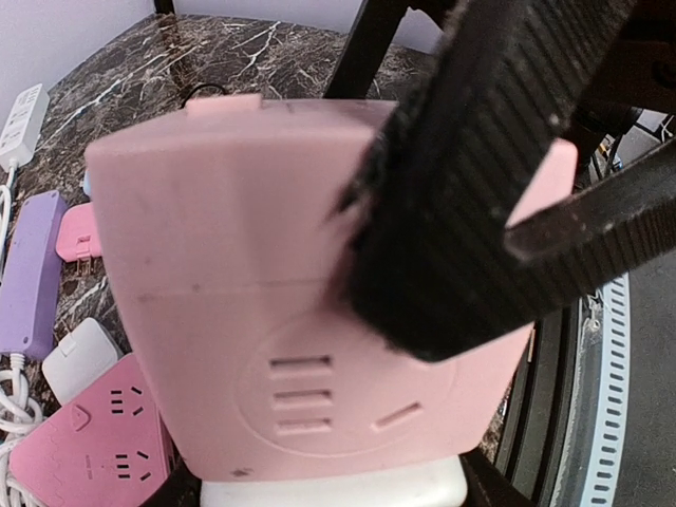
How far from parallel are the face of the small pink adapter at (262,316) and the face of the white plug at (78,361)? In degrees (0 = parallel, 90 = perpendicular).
58 degrees
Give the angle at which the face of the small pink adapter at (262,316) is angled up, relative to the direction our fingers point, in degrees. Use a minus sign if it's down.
-3
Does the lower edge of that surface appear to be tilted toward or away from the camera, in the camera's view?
away
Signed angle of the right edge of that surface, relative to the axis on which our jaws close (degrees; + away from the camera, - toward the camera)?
5
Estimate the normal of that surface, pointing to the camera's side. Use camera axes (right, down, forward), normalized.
x=0.11, y=0.44, z=-0.89
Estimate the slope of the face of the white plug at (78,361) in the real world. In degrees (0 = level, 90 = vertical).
1 degree
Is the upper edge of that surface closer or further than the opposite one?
further
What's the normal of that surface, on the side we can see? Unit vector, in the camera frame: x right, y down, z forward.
x=0.05, y=-0.53, z=-0.85
